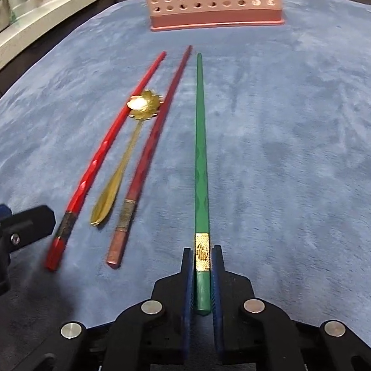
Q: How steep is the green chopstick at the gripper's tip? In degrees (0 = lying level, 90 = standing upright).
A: 2°
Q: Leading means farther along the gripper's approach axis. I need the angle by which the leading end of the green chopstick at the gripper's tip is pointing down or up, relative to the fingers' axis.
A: up by 40°
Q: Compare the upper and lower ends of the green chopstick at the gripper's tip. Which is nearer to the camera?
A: the lower end
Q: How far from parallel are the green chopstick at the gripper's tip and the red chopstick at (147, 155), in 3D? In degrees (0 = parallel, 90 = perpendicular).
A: 9°
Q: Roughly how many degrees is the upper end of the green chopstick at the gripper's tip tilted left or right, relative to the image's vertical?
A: left by 1°
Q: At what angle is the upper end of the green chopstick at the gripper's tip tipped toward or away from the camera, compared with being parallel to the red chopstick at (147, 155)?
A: away from the camera by 3°
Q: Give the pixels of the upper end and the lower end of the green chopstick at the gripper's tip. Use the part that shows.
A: (199, 53) and (204, 314)
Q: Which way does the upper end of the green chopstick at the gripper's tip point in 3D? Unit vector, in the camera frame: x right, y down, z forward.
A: (0.02, -0.80, 0.60)
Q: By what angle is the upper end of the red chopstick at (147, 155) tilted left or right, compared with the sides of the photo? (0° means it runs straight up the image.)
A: right by 20°
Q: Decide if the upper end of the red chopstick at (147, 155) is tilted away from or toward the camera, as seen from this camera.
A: away from the camera
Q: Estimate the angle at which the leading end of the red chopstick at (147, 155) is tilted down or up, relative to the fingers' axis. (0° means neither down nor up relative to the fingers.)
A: up by 42°
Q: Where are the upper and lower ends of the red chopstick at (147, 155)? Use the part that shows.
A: (191, 45) and (112, 267)
